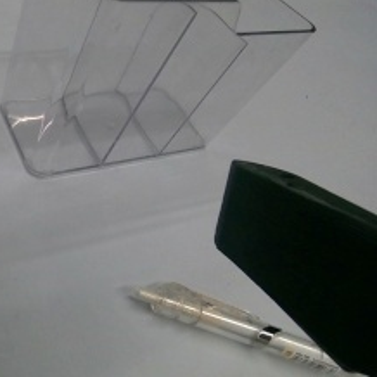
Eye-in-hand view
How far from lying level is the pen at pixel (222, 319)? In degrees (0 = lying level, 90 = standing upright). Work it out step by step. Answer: Ends: left (130, 283); right (345, 367)
Axis, right to left (right, down, forward): [-0.85, -0.35, -0.40]
Up: [0.50, -0.56, -0.66]
Result: 2 degrees
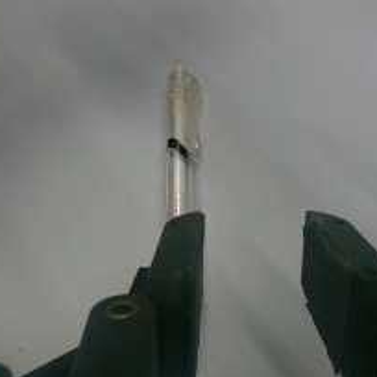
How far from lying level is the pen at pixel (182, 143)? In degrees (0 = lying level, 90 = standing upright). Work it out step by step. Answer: Ends: upper (187, 64); lower (178, 217)
Axis, lower to upper (right, down, forward): [0.05, -0.85, 0.52]
Up: [-0.21, -0.56, -0.80]
Result: 3 degrees
